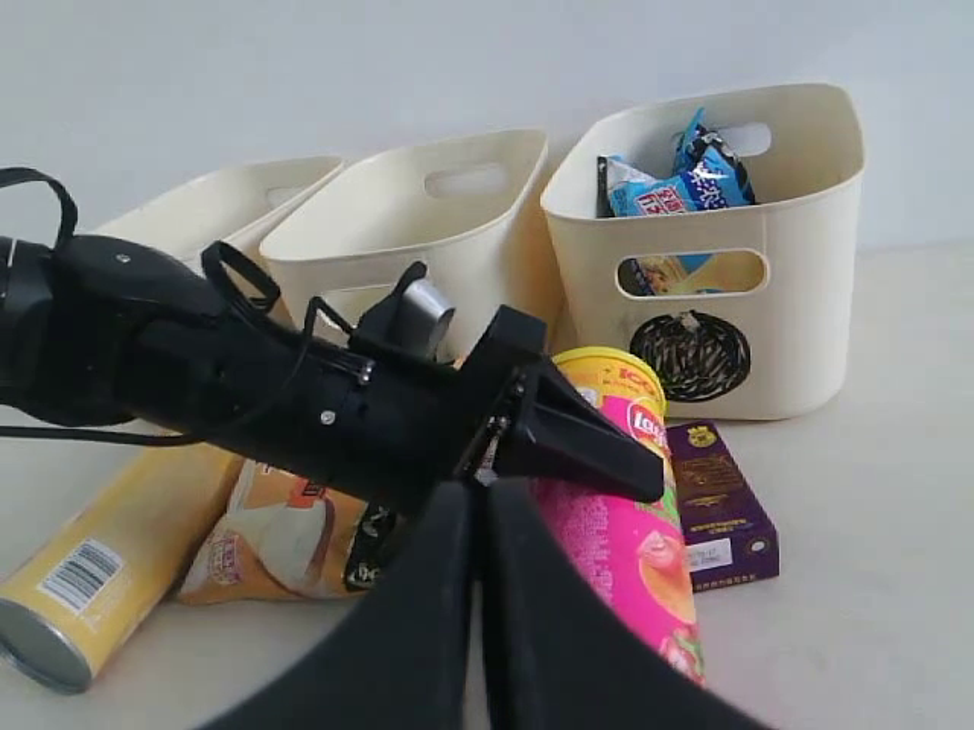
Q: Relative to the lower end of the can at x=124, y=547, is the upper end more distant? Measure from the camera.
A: Yes
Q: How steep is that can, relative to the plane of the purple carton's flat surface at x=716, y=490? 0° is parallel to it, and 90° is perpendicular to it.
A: 1°
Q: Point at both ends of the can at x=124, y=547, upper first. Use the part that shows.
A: x=216, y=442 and x=19, y=669
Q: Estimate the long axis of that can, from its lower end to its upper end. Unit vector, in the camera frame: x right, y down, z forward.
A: [0.26, -0.56, 0.79]
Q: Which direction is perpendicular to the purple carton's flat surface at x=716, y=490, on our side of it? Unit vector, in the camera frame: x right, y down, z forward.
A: [-0.26, -0.81, -0.52]
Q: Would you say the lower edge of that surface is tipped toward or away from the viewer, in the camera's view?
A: Toward the viewer
